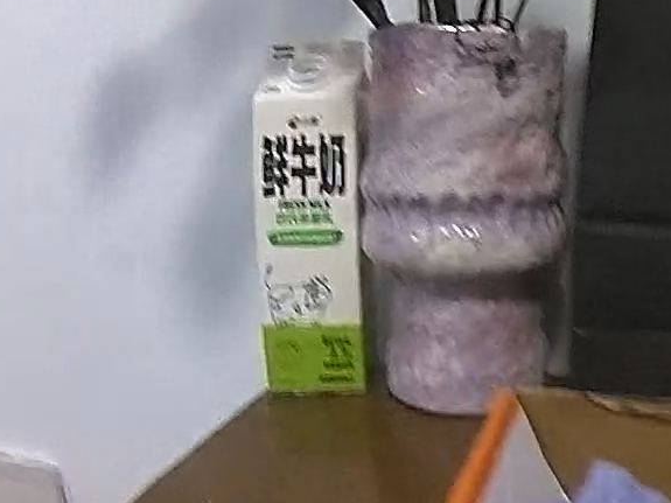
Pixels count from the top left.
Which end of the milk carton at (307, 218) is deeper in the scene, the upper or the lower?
The lower end
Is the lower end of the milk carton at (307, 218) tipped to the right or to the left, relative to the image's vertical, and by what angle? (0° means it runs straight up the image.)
To the right by 2 degrees
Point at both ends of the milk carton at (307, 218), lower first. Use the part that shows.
(318, 395) and (308, 40)
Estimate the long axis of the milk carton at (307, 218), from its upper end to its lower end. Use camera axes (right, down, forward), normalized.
(0.05, 0.98, 0.18)
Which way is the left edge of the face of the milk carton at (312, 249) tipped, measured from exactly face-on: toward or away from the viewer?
Away from the viewer
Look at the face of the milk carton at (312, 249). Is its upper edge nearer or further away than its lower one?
Nearer
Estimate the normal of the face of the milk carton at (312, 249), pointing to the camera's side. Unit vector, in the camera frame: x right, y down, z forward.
(-0.20, 0.19, -0.96)
